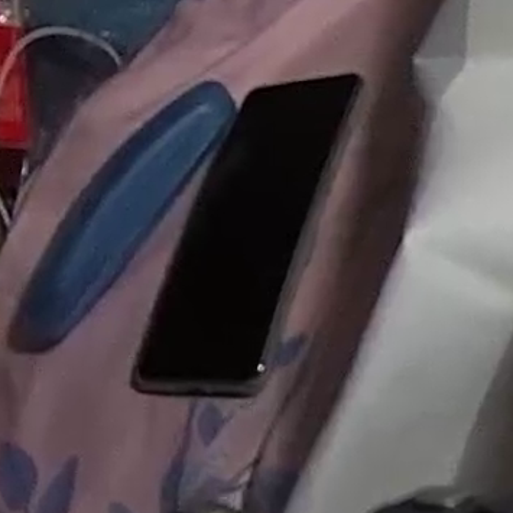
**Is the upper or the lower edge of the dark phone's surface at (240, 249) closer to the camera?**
lower

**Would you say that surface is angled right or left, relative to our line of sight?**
left

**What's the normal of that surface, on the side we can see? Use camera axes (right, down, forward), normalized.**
(-0.56, -0.55, -0.62)

